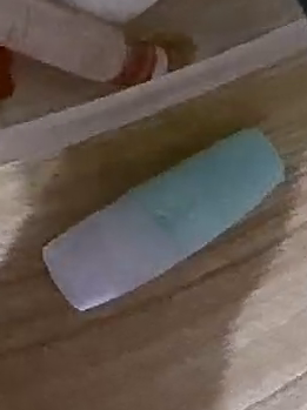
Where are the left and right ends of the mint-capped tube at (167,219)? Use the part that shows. (55,284) and (273,144)
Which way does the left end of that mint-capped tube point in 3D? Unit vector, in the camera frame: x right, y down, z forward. x=-0.76, y=0.51, z=-0.40
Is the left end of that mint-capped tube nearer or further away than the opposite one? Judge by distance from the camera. nearer
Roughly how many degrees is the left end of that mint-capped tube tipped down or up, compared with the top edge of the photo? 33 degrees down
